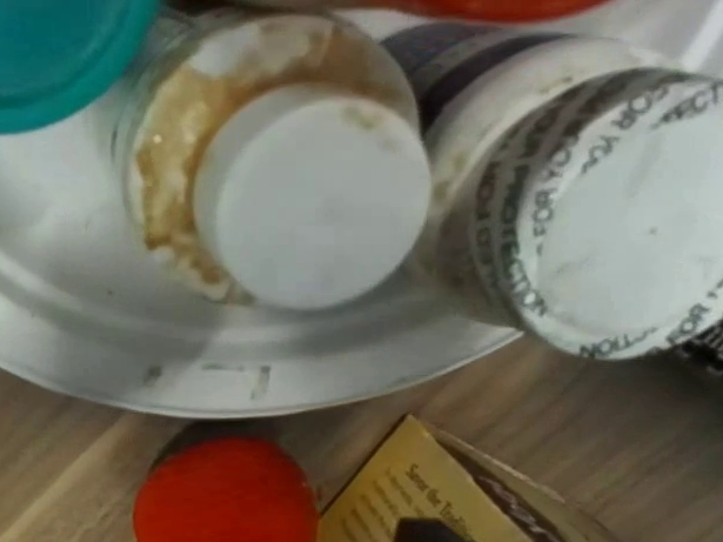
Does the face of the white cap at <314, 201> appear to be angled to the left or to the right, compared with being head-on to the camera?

Right.

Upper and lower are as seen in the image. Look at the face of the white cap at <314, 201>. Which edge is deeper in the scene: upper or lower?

Lower.

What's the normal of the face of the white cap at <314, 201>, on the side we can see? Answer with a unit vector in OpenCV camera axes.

[0.35, 0.31, -0.88]

